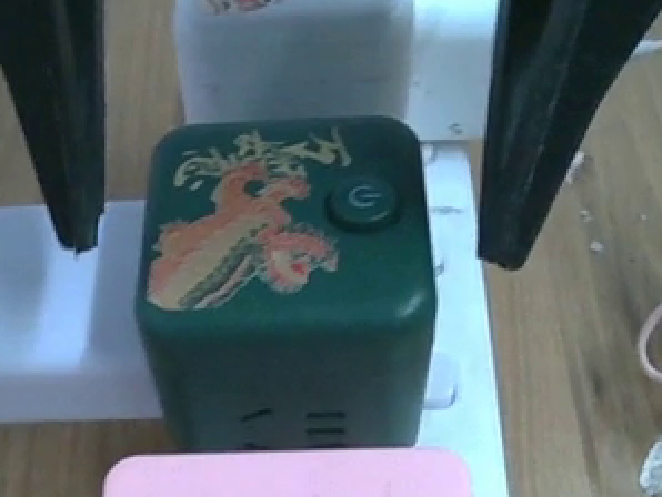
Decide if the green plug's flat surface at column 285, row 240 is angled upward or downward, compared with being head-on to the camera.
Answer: up
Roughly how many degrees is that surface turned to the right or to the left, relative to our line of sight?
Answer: left by 3°
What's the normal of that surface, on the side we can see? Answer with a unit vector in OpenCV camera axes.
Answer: (0.01, -0.66, -0.75)
